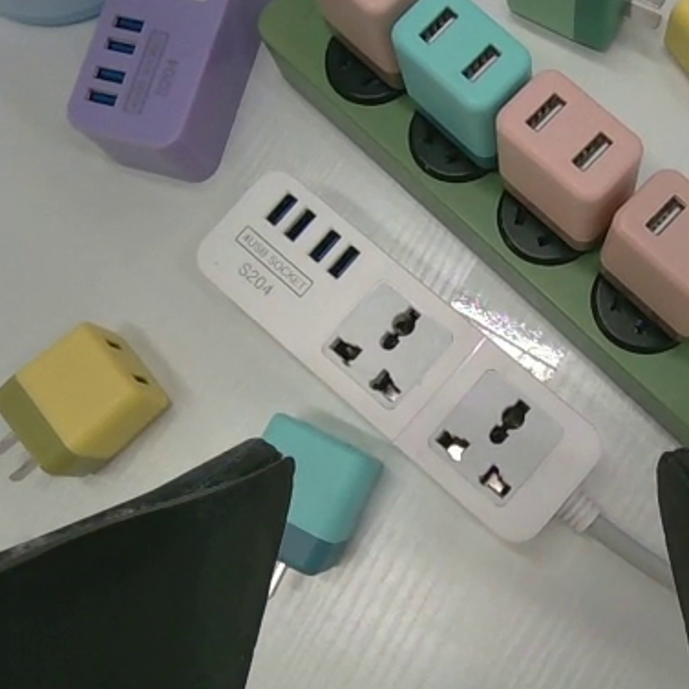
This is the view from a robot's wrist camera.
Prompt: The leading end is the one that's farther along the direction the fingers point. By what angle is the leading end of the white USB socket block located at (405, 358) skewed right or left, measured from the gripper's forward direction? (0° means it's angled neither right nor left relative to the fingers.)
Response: Left by 50 deg

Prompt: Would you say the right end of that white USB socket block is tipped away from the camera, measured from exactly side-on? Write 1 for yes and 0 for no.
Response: 0

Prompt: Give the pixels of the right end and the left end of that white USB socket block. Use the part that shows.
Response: (564, 505) and (237, 203)

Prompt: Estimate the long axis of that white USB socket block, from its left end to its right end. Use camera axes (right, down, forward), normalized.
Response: (0.68, 0.65, -0.33)

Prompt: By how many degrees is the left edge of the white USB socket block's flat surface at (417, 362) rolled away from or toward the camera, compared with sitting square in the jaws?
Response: Away by 5 deg

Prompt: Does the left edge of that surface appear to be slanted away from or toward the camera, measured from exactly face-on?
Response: Away

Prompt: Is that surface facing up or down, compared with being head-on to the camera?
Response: Up

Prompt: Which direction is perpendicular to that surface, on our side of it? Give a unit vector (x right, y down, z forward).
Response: (-0.26, -0.20, -0.94)

